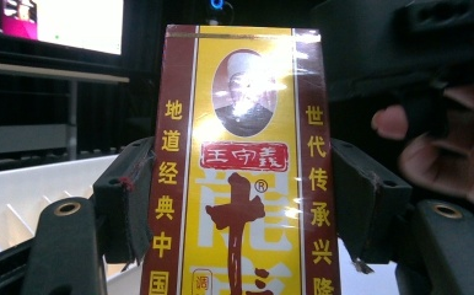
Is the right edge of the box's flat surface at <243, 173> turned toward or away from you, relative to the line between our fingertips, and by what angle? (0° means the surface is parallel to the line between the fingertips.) toward me by 2°
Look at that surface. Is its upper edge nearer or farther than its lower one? farther
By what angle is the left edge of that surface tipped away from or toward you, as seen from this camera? toward me by 4°
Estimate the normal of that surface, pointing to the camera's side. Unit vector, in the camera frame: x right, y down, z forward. (0.04, -0.26, -0.96)
